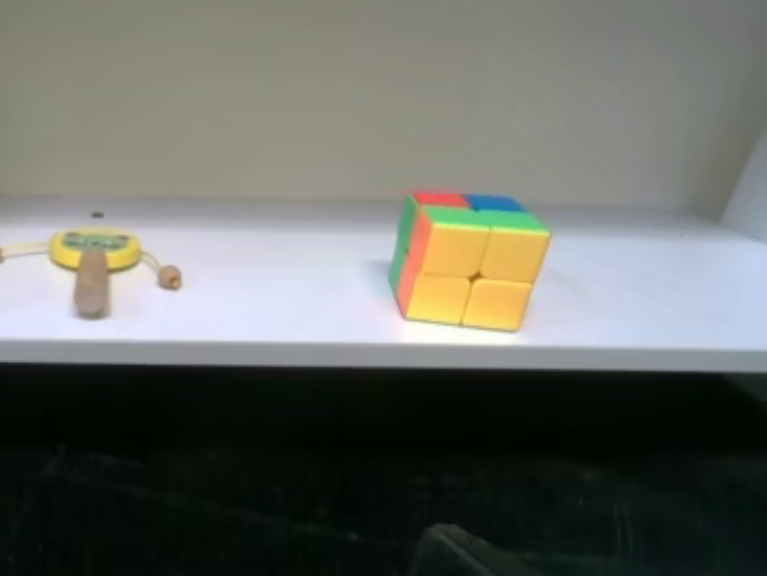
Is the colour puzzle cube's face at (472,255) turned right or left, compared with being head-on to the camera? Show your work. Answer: Normal (right, down, forward): [0.10, 0.38, -0.92]
Result: right
